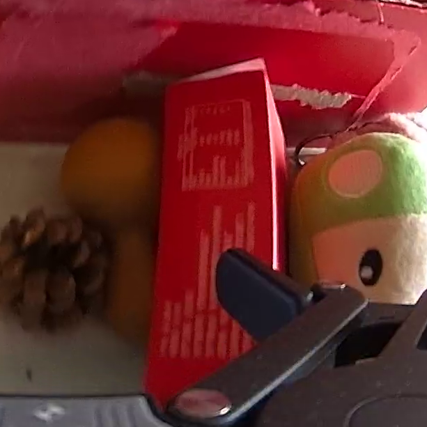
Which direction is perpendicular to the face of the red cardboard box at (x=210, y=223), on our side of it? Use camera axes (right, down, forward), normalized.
[-0.17, -0.35, -0.92]
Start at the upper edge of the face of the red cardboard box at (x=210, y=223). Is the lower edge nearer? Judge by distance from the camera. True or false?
true
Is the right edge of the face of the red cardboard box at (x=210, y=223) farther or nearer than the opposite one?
nearer
